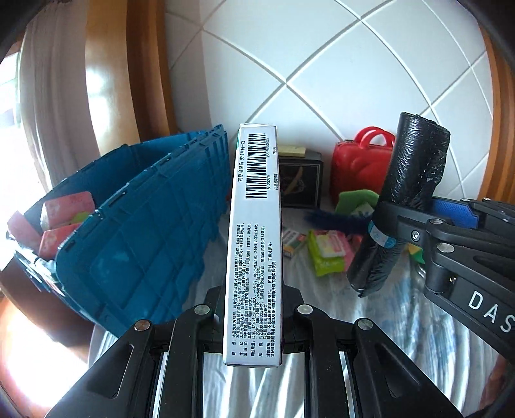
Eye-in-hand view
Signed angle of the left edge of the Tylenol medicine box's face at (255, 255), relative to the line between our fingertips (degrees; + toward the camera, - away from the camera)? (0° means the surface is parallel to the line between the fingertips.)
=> -10
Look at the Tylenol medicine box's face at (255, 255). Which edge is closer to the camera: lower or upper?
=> lower
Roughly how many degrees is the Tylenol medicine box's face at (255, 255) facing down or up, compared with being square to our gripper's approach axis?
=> up by 39 degrees
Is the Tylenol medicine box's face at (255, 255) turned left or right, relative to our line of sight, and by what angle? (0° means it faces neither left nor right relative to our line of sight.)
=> left by 8 degrees
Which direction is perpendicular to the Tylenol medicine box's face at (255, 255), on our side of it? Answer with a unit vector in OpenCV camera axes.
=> (-0.14, -0.45, -0.88)
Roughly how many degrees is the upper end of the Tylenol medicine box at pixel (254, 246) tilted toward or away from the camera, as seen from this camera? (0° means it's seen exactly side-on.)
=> away by 25 degrees
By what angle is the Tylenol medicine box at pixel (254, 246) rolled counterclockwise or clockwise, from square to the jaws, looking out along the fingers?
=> clockwise by 1 degree
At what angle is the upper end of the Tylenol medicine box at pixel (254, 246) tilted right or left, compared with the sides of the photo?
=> right by 1 degree
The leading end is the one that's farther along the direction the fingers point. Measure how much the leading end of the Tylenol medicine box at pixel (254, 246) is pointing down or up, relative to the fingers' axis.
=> up by 51 degrees
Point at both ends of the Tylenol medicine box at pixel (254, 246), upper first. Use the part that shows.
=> (255, 124) and (252, 366)
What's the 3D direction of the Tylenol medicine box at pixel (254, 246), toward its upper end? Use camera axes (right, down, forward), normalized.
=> (0.01, -0.89, 0.45)
